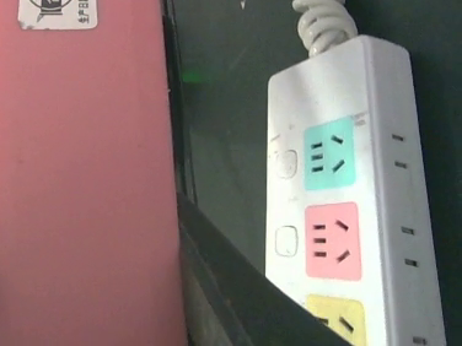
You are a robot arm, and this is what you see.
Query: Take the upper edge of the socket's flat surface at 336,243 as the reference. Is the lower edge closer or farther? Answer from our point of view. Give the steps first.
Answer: Normal (right, down, forward): x=-0.82, y=-0.20, z=-0.53
Result: closer
